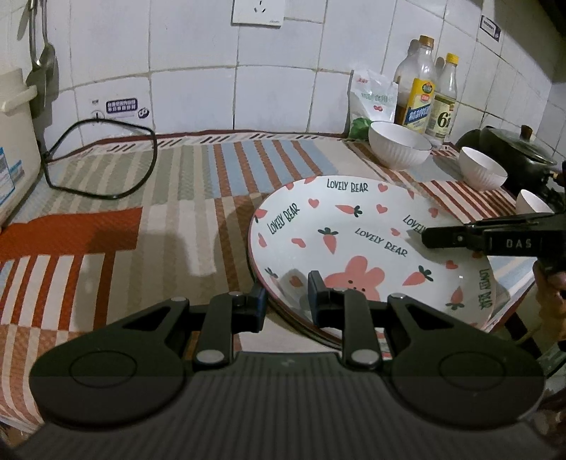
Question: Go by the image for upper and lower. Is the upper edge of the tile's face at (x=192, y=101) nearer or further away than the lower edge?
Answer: Nearer.

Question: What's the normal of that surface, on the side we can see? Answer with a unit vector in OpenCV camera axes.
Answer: (0.29, 0.66, -0.69)

